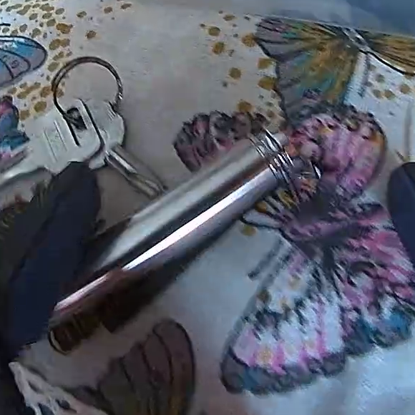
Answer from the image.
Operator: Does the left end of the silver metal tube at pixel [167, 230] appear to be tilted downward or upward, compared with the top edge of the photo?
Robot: Downward
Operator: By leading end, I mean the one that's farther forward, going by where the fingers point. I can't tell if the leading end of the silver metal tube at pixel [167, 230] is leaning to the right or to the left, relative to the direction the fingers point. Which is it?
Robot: To the right
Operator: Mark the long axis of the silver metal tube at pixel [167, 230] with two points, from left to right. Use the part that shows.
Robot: [43, 315] and [288, 137]
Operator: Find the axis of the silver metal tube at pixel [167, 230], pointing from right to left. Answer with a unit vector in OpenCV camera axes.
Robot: x=-0.79, y=0.61, z=-0.11
